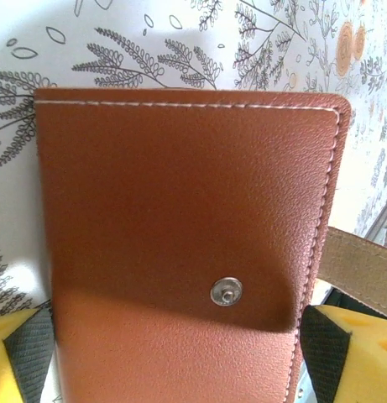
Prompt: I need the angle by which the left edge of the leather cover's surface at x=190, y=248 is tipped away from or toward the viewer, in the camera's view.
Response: Toward the viewer by 4 degrees

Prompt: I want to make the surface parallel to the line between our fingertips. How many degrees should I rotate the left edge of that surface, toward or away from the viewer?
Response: Turn it away from the viewer by 1 degree

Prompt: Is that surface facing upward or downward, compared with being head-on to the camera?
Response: Downward

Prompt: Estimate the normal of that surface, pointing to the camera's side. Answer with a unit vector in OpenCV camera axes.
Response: x=0.08, y=0.31, z=-0.95

